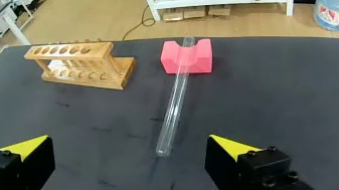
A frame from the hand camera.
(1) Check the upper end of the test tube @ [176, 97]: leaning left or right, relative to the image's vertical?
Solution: Right
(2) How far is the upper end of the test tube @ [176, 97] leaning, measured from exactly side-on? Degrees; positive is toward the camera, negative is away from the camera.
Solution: -22
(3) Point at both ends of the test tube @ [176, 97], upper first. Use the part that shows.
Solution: [187, 36] and [163, 157]
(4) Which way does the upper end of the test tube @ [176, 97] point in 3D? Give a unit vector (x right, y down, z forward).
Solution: [0.19, -0.92, 0.35]
